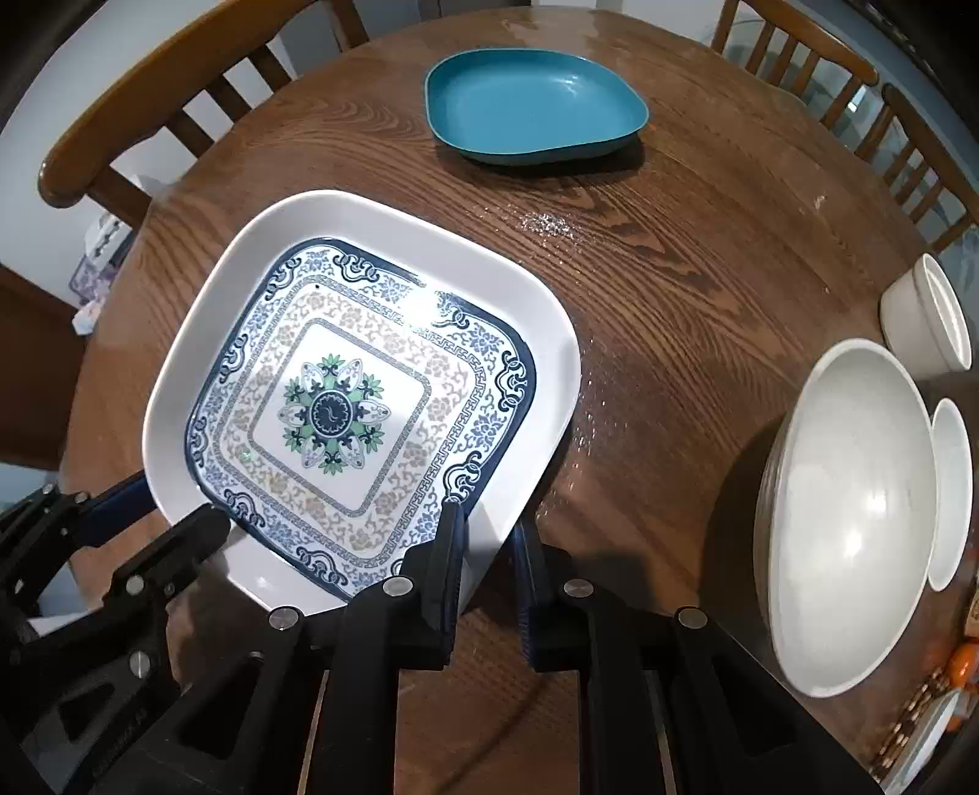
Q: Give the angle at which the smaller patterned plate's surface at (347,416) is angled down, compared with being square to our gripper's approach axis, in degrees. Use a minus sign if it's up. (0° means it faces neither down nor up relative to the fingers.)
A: -19
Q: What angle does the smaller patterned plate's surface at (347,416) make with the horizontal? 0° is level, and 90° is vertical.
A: 9 degrees
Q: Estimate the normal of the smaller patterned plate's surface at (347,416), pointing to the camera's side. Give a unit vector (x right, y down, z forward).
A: x=0.08, y=-0.13, z=-0.99
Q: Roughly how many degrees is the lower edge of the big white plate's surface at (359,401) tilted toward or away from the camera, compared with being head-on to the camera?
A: toward by 7 degrees
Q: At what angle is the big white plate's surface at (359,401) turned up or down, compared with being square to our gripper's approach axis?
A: up by 19 degrees
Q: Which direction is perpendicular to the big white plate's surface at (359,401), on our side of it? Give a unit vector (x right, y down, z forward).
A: x=0.08, y=-0.13, z=-0.99
